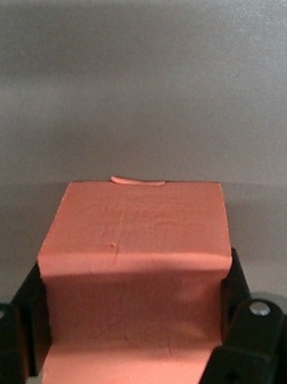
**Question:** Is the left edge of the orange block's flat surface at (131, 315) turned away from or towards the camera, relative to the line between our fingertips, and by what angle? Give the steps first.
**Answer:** Normal (right, down, forward): x=-0.03, y=0.38, z=-0.93
Line between the fingertips: x=1.00, y=-0.01, z=-0.05
Result: Towards the camera by 1 degree.

